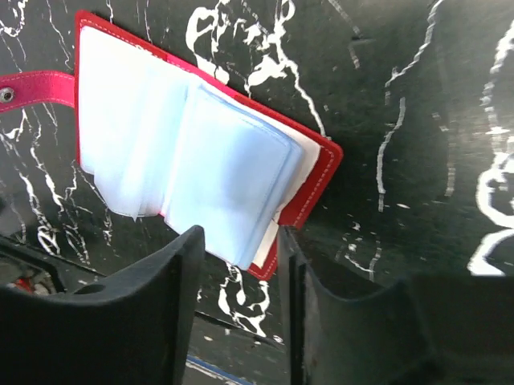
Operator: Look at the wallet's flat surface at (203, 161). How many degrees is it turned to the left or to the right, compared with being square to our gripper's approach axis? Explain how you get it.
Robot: Normal (right, down, forward): (-0.46, 0.39, -0.80)
Fingers: (-0.02, -0.76, 0.64)
Result: to the left by 31 degrees
